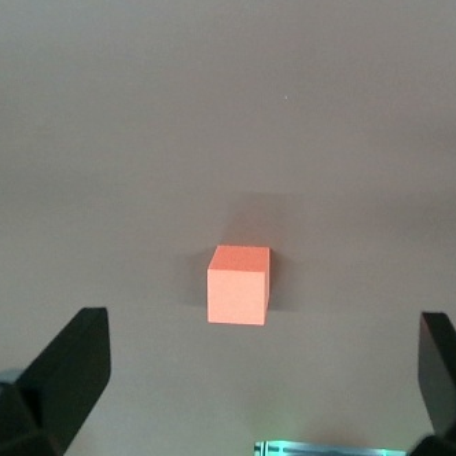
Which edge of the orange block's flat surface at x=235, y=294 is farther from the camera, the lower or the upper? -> The lower edge.
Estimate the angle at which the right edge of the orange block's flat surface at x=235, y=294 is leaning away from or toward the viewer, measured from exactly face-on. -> Toward the viewer by 10 deg.
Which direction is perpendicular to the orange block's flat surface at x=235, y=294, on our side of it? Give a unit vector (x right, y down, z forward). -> (-0.16, 0.41, -0.90)
